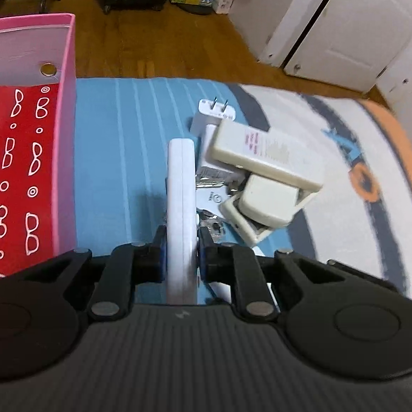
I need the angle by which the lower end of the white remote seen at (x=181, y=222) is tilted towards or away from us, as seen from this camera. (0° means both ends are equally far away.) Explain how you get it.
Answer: Ends: lower (x=182, y=304); upper (x=180, y=138)
Axis, upper to lower (right, down, forward): x=0.04, y=0.97, z=-0.22
Result: 11° towards us
